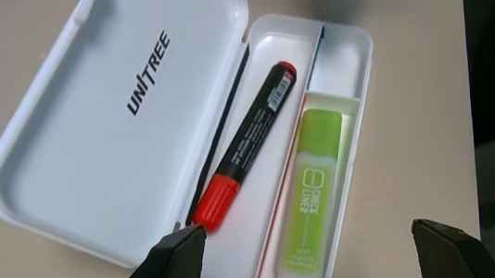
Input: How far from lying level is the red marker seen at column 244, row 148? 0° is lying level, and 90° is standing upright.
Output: 0 degrees.
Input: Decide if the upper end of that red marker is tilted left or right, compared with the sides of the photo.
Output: Right.
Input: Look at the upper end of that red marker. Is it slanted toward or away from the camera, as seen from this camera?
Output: Away.
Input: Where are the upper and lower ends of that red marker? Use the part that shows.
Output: column 289, row 63 and column 202, row 228
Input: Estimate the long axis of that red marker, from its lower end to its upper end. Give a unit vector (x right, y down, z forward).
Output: [0.42, -0.77, 0.48]
